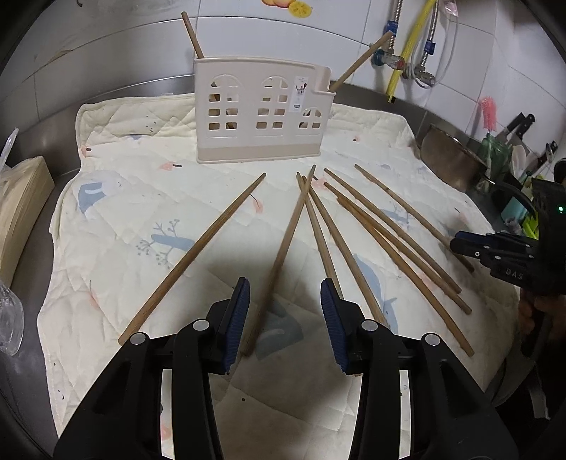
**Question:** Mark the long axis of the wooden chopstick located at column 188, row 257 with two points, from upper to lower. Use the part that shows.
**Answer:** column 266, row 173 and column 121, row 345

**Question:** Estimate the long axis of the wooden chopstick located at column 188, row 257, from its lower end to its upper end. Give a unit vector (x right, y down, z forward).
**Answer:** x=0.38, y=-0.63, z=0.67

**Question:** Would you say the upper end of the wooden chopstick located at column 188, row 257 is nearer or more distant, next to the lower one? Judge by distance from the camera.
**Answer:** More distant

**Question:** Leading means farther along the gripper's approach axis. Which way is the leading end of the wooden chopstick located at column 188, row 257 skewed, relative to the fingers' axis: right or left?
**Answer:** Right

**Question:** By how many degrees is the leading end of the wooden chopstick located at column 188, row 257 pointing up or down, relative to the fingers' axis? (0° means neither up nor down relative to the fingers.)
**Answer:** Up by 28 degrees

